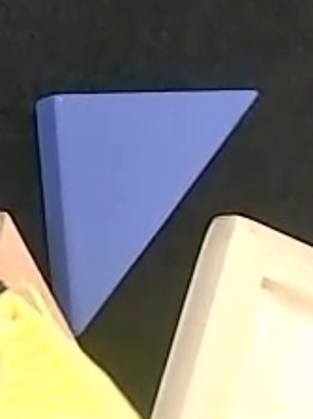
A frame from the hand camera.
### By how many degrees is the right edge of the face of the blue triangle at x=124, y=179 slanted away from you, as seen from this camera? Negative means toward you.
33

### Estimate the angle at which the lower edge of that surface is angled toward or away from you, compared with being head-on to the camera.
toward by 5°

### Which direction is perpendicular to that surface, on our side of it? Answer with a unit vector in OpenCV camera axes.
(0.56, -0.04, -0.82)

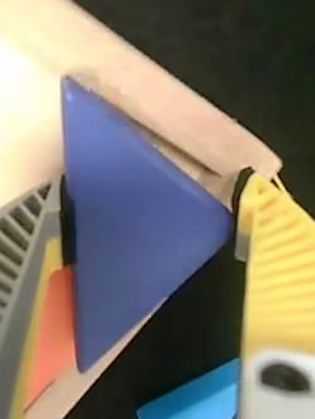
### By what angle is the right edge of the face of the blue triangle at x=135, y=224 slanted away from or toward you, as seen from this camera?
away by 2°

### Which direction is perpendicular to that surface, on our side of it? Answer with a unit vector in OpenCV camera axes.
(0.06, 0.50, -0.87)

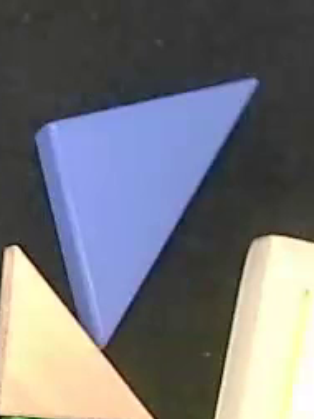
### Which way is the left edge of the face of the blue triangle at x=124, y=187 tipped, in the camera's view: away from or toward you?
toward

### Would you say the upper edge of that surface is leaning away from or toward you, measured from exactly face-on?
away

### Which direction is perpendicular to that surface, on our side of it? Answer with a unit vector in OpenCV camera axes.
(0.44, -0.16, -0.89)

